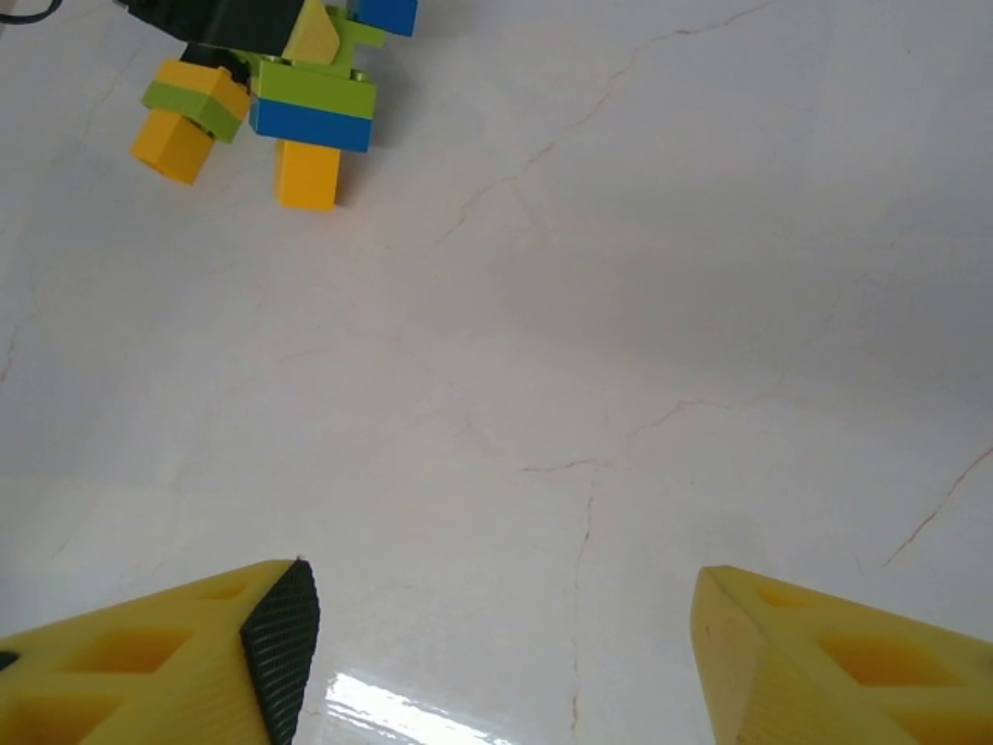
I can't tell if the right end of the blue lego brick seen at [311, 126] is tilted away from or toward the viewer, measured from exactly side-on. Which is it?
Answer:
away
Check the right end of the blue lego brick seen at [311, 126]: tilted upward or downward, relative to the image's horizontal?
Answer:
down
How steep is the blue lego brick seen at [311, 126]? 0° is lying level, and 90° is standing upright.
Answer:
46°
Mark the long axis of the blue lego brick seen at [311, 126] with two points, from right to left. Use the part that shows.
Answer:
[369, 137] and [250, 115]
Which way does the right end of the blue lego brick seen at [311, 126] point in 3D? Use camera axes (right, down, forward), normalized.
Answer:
(0.89, 0.01, 0.46)
